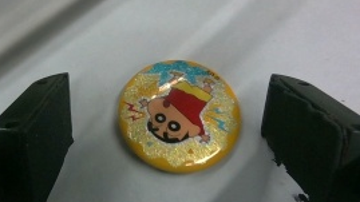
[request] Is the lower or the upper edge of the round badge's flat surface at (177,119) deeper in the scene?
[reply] upper
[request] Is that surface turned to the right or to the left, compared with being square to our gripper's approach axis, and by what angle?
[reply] left by 2°
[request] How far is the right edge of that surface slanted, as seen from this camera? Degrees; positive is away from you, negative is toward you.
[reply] 6
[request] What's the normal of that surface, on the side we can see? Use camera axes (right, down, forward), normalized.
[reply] x=0.10, y=-0.40, z=-0.91
